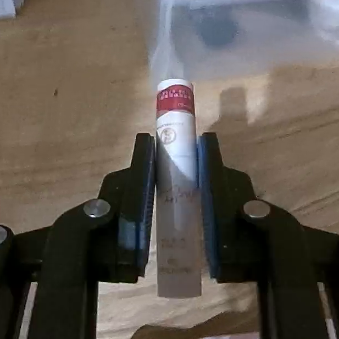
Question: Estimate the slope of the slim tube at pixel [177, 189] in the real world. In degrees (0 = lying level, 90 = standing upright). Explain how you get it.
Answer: Ends: upper [175, 78]; lower [180, 298]
Axis, lower to upper (right, down, forward): [-0.01, -0.96, 0.27]
Up: [0.05, -0.42, -0.91]
Result: 9°.

